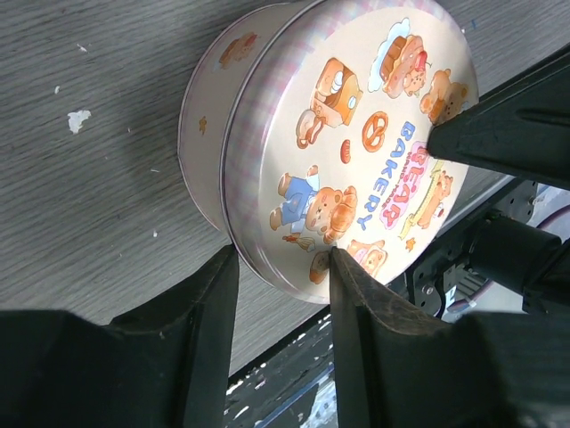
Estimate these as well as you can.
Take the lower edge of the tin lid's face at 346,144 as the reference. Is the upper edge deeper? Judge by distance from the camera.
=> no
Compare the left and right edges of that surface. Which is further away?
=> the right edge
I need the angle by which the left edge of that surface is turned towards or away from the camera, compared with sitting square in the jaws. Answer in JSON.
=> {"direction": "towards", "degrees": 32}
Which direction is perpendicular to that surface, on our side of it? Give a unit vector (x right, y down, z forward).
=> (0.54, 0.36, -0.76)
